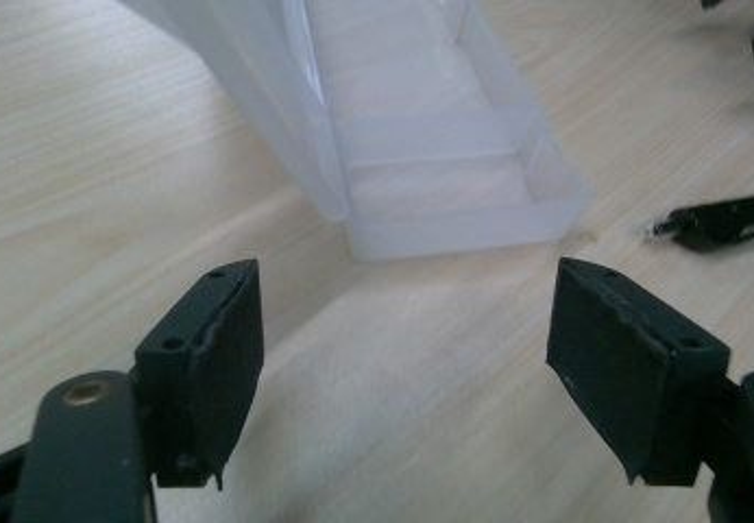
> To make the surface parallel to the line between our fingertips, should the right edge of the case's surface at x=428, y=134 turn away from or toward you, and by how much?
turn it toward me by 3°
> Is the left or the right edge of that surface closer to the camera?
the left edge
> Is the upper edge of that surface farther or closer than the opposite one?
farther
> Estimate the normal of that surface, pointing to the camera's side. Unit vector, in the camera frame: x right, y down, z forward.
(0.08, -0.57, -0.82)
